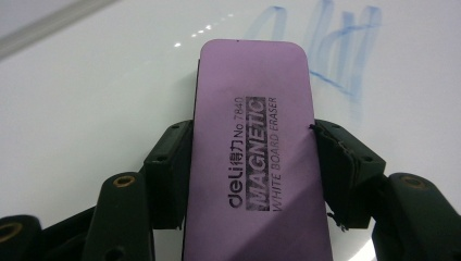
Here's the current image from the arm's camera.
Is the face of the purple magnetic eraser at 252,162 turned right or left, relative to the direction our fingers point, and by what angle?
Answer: 2° right.
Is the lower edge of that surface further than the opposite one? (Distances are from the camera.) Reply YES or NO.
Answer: NO
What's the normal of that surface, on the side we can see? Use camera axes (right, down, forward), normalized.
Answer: x=0.03, y=-0.36, z=-0.93
